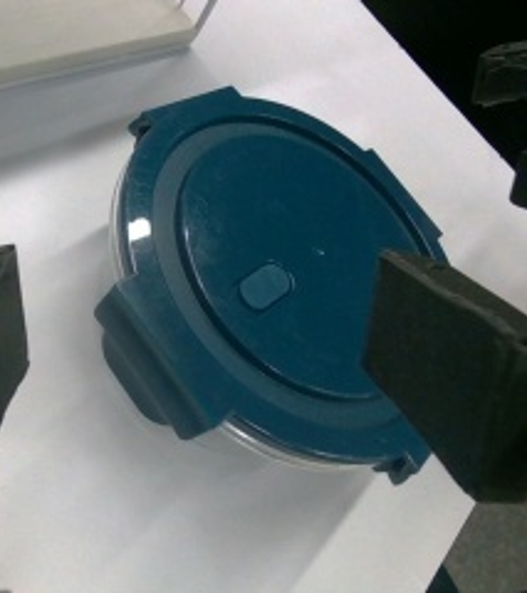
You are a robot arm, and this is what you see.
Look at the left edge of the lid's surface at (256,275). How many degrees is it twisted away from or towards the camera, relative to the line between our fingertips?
towards by 23°

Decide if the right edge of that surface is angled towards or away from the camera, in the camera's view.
away

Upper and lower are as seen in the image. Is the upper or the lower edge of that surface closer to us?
lower

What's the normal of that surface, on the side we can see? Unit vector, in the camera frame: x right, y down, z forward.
[0.53, -0.42, -0.74]

